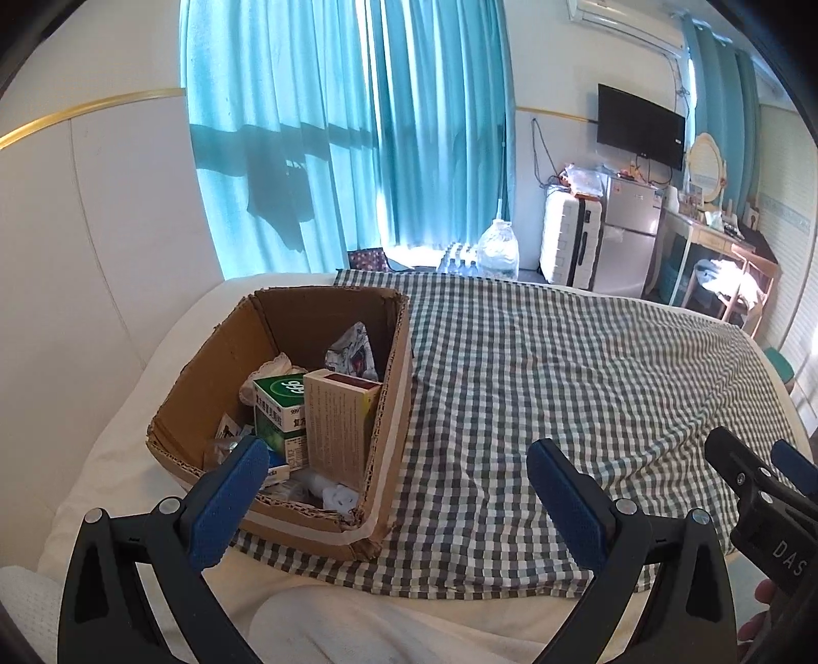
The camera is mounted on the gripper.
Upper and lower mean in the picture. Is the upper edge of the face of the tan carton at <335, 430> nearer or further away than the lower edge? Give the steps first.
Normal (right, down, forward): (-0.41, 0.12, -0.91)
Result: Nearer

